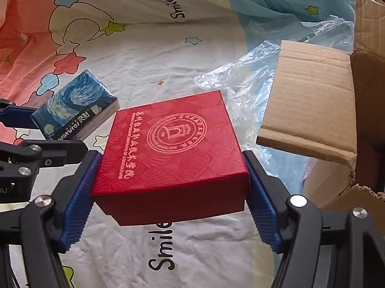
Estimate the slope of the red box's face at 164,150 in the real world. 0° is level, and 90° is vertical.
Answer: 18°
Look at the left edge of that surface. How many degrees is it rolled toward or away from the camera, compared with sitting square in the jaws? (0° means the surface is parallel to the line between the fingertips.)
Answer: away from the camera by 13°
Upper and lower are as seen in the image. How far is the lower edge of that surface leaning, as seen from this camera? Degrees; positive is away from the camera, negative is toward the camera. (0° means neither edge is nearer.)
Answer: -45
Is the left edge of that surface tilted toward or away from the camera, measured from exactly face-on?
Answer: away from the camera
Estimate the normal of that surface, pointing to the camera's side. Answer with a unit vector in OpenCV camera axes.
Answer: [-0.17, -0.70, -0.69]
